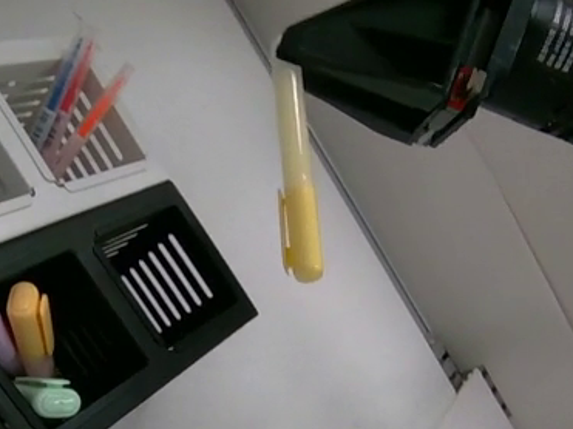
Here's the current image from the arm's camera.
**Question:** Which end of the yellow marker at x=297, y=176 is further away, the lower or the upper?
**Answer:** the upper end

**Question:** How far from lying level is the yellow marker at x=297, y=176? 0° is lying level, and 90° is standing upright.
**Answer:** 11 deg

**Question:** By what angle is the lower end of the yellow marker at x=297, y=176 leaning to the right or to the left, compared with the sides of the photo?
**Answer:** 5 deg to the right

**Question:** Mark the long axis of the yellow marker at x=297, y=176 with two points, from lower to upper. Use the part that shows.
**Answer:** x=305, y=282 and x=287, y=59

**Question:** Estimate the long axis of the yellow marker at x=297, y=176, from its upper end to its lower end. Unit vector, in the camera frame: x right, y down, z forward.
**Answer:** [0.08, 0.93, -0.37]

